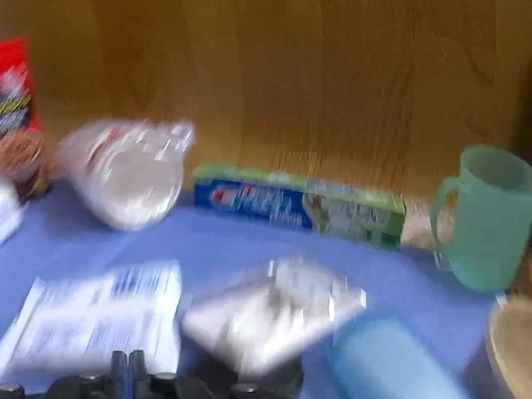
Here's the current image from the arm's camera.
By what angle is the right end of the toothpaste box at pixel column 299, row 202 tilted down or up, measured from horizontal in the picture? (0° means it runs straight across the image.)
11 deg down
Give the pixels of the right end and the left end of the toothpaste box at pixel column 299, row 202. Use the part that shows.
column 403, row 227 and column 192, row 184
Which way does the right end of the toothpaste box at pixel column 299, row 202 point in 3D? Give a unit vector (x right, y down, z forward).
x=0.97, y=0.16, z=-0.19
